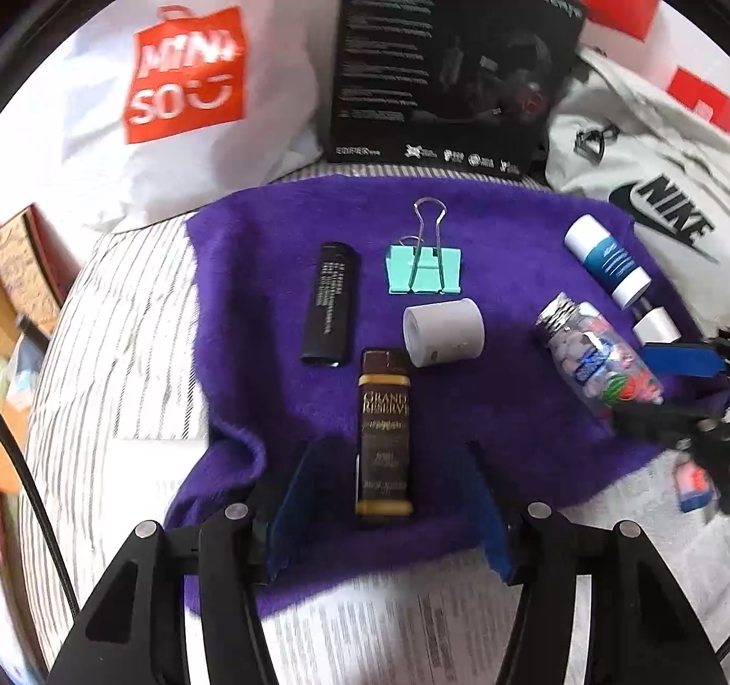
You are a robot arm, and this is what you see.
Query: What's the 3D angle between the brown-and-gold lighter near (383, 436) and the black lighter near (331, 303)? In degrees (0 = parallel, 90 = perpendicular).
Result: 2°
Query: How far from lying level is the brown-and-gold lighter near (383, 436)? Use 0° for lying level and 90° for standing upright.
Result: 3°
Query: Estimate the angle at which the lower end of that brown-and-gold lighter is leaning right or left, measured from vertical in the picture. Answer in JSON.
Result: {"direction": "none", "degrees": 0}
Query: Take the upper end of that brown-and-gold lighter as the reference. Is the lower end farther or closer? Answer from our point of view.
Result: Closer
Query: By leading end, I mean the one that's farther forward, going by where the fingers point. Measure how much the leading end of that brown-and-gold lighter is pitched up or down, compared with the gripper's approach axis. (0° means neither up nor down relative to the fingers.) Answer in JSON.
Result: {"direction": "up", "degrees": 44}
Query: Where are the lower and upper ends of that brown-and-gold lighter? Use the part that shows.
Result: (383, 523) and (384, 348)
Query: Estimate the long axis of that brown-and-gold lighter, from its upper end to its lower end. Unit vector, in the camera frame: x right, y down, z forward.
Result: (-0.04, 0.82, -0.57)
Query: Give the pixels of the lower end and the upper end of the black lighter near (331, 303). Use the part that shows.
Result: (323, 365) and (341, 242)
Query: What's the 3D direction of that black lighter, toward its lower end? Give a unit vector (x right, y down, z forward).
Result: (-0.05, 0.84, -0.54)
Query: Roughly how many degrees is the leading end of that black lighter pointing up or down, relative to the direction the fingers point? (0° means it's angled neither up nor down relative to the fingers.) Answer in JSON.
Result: {"direction": "up", "degrees": 46}
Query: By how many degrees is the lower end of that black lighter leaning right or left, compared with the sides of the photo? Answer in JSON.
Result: {"direction": "left", "degrees": 8}
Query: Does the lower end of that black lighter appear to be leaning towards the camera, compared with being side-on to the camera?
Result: Yes
